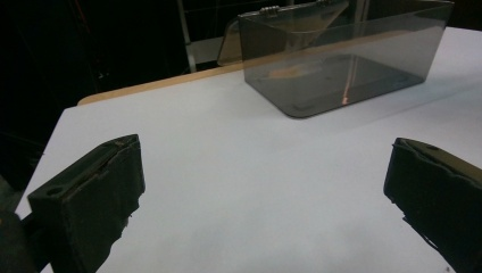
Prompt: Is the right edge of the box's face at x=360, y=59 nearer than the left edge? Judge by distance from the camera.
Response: No.

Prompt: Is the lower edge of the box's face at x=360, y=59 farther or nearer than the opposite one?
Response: Farther.

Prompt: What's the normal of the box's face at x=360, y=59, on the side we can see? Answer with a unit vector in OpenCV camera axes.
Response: x=0.37, y=0.51, z=-0.78

